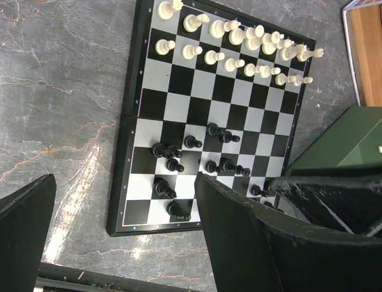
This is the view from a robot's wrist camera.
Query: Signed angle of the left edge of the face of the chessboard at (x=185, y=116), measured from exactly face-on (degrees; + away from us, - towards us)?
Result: -35
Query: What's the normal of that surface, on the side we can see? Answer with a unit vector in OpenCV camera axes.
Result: [0.58, 0.19, -0.79]
